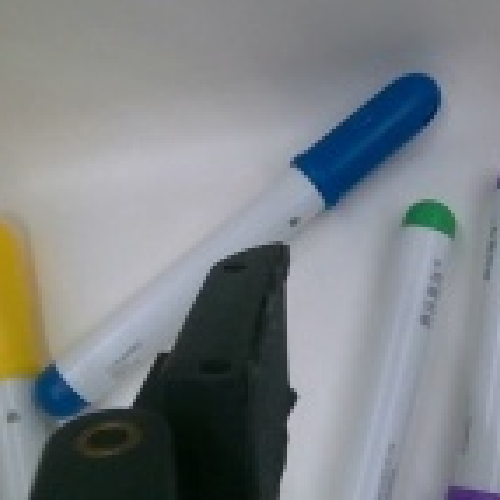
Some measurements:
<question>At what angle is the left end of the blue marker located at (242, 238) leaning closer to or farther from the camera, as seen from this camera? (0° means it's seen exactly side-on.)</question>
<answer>0°</answer>
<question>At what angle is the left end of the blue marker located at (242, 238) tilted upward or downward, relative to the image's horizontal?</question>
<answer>Down by 39°</answer>
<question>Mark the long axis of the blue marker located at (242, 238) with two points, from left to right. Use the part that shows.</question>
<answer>(36, 406) and (435, 81)</answer>
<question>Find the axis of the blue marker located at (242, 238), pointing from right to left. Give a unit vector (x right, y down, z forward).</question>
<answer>[-0.77, 0.64, 0.00]</answer>
